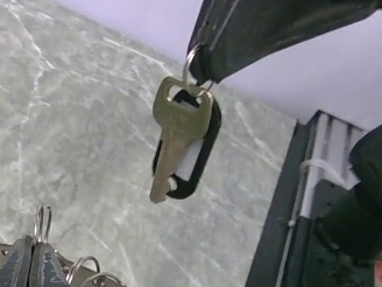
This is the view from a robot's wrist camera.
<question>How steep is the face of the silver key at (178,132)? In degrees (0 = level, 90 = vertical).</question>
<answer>78 degrees</answer>
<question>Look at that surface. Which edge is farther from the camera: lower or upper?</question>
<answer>lower</answer>
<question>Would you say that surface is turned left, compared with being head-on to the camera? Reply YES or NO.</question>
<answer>YES</answer>
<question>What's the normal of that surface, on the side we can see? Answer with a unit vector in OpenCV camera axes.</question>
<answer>x=-0.31, y=0.22, z=-0.93</answer>
